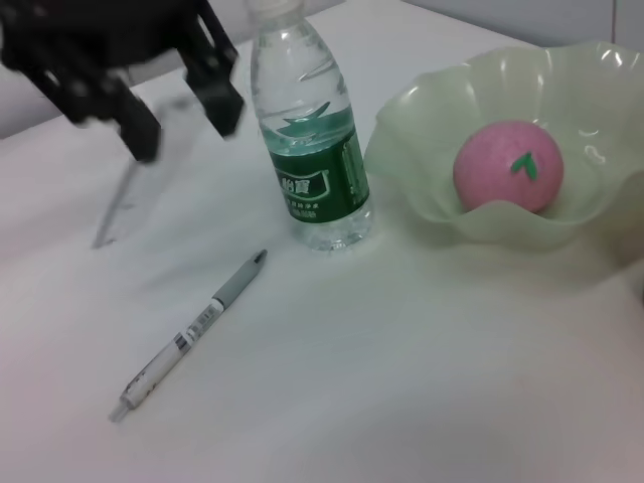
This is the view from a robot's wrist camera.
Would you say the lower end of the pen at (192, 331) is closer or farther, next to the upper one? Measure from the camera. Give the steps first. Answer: Ends: lower (110, 420); upper (267, 252)
Axis, upper to lower (right, down, forward): [-0.53, 0.62, -0.58]
Result: Closer.
